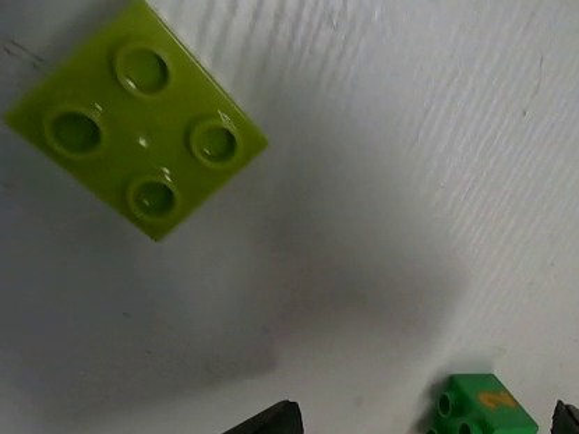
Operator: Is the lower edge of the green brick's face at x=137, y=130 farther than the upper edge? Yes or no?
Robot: Yes.
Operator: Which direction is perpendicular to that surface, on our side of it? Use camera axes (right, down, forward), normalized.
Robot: x=0.22, y=0.33, z=-0.92
